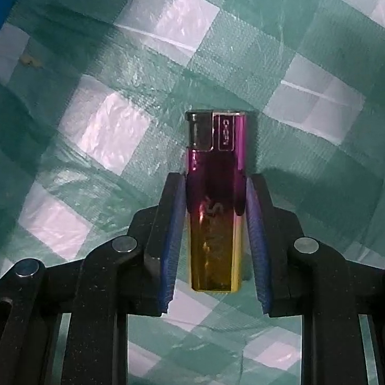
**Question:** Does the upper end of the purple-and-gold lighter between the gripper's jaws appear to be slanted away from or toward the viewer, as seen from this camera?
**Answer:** toward the viewer

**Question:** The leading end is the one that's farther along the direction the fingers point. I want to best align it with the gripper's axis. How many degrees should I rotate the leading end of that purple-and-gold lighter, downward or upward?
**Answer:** turn it 72 degrees downward

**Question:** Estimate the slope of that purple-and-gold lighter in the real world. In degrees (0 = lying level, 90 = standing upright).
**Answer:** 8 degrees

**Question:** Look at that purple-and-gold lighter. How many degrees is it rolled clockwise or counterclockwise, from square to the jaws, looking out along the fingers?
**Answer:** 0 degrees

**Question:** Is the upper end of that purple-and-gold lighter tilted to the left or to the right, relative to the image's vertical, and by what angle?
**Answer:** 0 degrees

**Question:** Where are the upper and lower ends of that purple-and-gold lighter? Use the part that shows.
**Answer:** (215, 110) and (214, 292)

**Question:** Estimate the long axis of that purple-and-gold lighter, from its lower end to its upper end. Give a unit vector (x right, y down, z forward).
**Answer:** (0.00, -0.98, -0.22)

